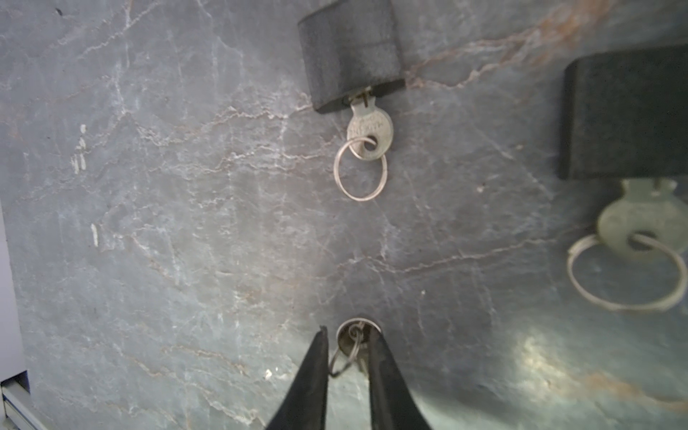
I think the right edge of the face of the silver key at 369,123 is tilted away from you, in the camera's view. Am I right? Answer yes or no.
No.

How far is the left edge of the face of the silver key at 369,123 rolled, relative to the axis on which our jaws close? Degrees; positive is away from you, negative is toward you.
23

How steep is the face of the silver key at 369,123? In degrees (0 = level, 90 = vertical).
3°.

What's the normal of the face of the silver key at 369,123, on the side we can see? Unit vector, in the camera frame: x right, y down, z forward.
[-0.40, 0.21, -0.89]

